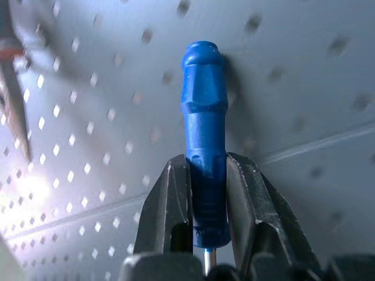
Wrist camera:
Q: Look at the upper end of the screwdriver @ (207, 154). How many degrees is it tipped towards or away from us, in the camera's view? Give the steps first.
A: Ends: upper (201, 41); lower (212, 273)
Axis, lower to upper (right, down, forward): x=-0.04, y=-1.00, z=0.07
Result: 1° away
